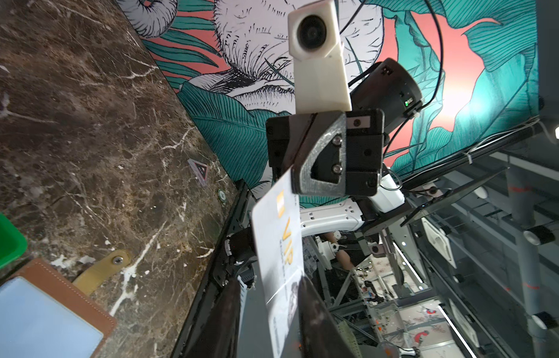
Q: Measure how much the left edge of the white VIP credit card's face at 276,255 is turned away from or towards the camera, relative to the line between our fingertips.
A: 61 deg towards
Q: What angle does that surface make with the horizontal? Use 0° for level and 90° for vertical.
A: 29 deg
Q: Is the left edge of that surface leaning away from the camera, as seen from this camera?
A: Nope
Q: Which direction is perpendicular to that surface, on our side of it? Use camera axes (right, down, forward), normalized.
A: [0.91, 0.02, -0.41]
